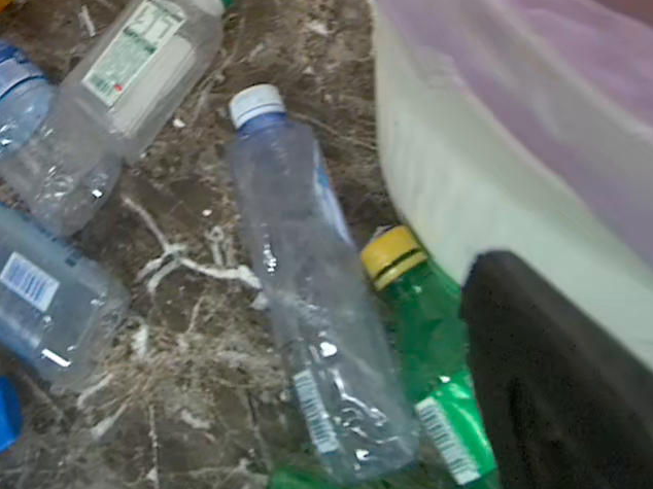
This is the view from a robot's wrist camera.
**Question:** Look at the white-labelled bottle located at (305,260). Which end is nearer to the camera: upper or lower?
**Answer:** Lower

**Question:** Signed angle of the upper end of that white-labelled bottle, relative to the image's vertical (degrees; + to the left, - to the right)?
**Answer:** 18

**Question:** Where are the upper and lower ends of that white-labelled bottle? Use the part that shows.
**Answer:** (249,87) and (375,477)

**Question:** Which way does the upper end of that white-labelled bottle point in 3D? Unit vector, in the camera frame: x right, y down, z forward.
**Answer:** (-0.31, -0.93, 0.18)

